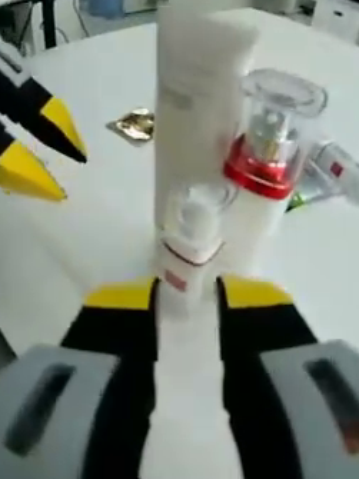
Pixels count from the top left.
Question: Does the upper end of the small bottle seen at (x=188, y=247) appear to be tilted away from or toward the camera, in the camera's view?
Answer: Toward the camera.

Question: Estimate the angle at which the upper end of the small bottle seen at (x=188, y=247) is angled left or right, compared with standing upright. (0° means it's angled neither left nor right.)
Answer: Left by 1 deg.

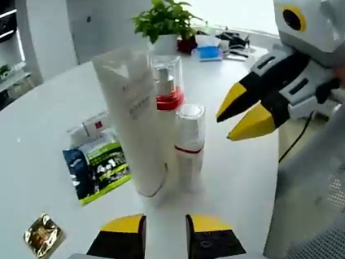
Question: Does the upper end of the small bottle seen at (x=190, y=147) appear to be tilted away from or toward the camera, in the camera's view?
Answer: Toward the camera.

